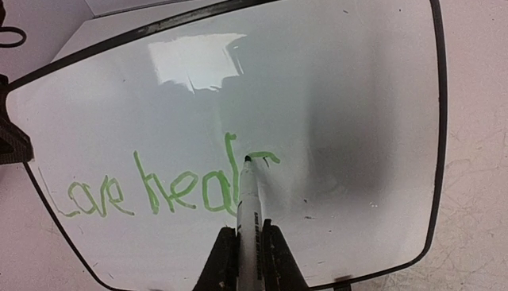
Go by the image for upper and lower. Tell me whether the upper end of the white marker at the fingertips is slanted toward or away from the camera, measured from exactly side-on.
away
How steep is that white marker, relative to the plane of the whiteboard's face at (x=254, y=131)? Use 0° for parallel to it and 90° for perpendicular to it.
79 degrees
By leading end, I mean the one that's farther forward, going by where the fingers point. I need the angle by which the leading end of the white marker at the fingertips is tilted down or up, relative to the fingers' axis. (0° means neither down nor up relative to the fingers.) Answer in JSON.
{"direction": "down", "degrees": 19}
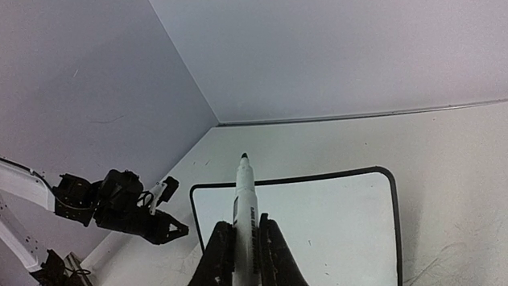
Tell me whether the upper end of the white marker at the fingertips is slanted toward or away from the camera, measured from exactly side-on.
away
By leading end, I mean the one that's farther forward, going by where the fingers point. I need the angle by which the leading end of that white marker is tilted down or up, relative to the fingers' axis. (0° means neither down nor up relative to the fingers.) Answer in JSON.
{"direction": "down", "degrees": 11}
